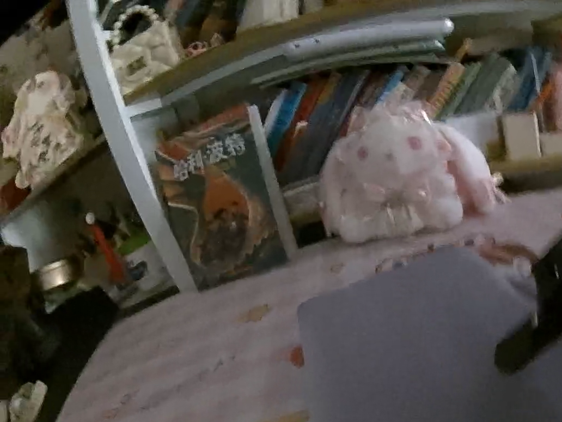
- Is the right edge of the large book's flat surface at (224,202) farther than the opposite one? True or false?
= False.
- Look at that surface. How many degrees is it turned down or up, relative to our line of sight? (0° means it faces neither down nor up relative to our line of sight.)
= 10 degrees down.
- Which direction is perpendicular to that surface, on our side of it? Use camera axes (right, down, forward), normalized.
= (-0.40, 0.16, -0.90)
